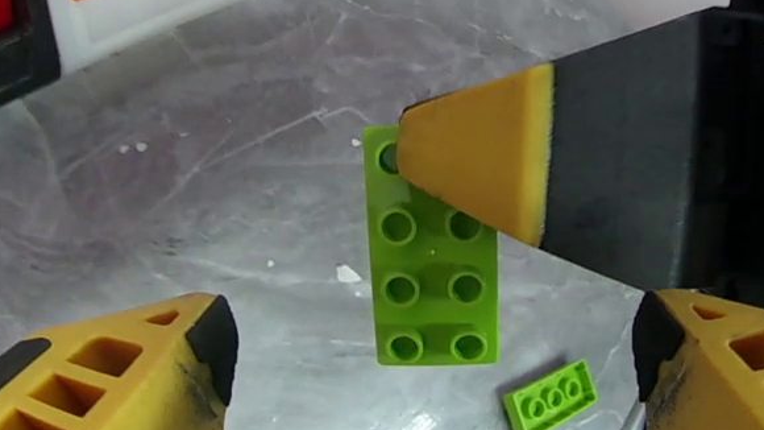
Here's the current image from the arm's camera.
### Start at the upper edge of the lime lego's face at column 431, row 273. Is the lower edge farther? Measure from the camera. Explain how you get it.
Normal (right, down, forward): x=-0.09, y=0.24, z=-0.97
Result: Yes

